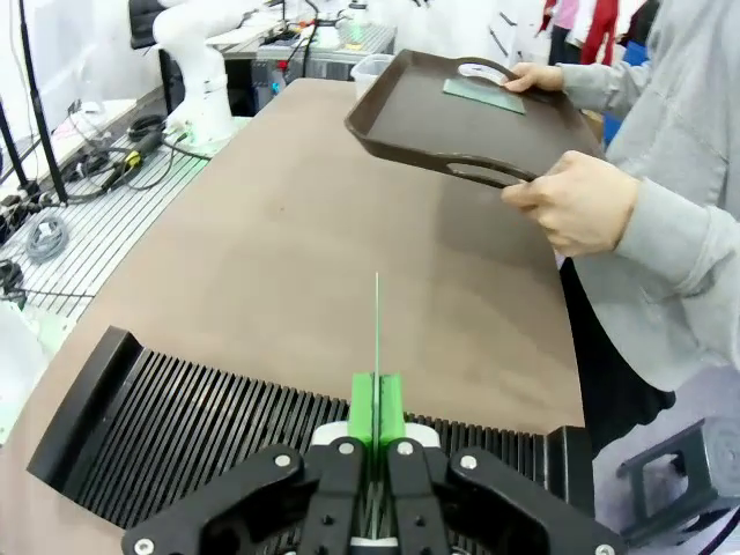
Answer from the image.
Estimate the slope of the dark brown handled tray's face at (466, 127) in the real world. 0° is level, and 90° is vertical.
4°.

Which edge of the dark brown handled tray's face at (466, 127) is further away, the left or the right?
Right.

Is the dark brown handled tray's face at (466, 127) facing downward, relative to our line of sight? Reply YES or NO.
NO

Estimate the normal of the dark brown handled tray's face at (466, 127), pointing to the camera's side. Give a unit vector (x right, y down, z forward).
(0.12, -0.68, -0.73)

